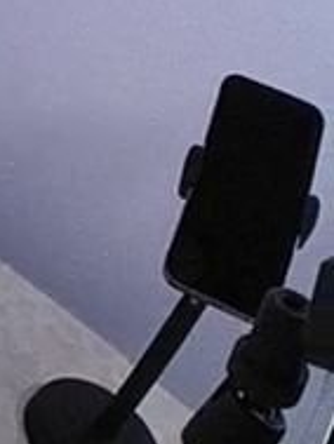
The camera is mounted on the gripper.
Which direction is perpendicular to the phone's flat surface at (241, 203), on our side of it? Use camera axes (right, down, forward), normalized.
(0.11, -0.40, -0.91)
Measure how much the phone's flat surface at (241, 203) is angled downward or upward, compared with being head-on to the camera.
26 degrees upward
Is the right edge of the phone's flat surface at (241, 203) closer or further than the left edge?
further
